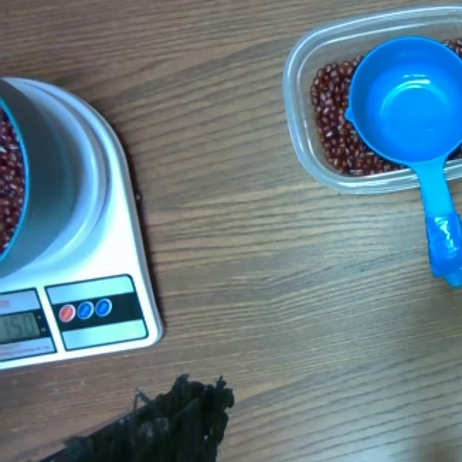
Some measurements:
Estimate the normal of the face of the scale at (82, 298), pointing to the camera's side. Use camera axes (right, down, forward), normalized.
x=-0.36, y=0.14, z=-0.92

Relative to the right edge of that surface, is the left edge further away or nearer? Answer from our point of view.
further away

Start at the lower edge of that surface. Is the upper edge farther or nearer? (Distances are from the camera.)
nearer

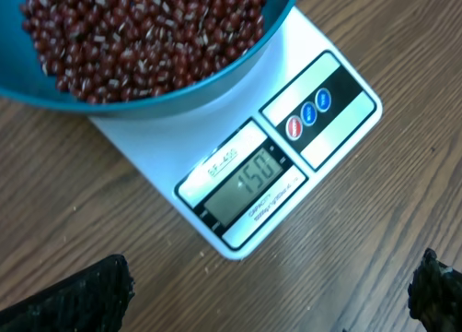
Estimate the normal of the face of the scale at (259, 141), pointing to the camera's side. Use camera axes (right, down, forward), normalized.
x=0.01, y=-0.08, z=-1.00

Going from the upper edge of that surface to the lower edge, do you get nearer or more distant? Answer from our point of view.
nearer

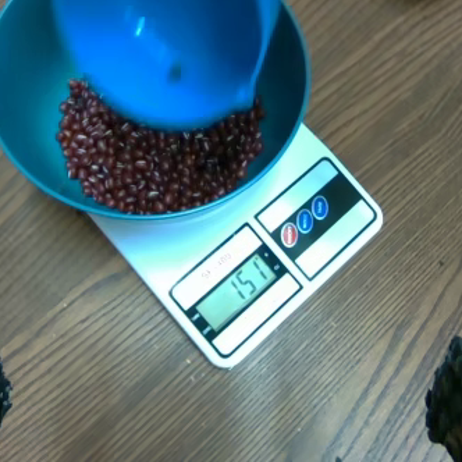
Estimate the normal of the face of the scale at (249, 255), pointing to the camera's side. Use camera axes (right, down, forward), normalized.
x=0.10, y=-0.19, z=-0.98

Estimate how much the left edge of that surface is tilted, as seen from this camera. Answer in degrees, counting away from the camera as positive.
-8

